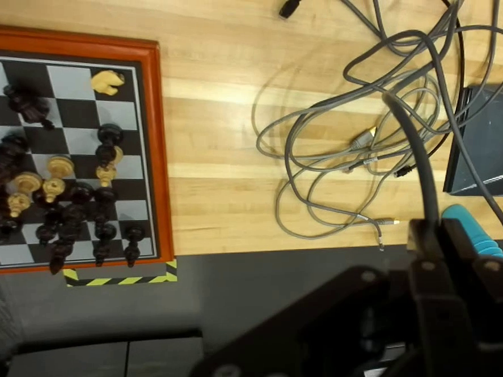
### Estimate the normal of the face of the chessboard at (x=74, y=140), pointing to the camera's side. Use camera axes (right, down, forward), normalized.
(0.12, 0.61, -0.78)

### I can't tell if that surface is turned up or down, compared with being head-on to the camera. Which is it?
Down

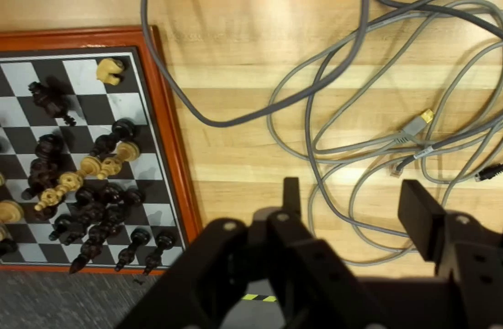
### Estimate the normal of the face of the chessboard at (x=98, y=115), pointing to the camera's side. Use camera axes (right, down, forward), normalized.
(-0.18, 0.47, -0.86)

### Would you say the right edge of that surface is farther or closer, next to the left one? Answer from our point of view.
Closer

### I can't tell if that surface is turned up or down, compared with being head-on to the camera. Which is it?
Down

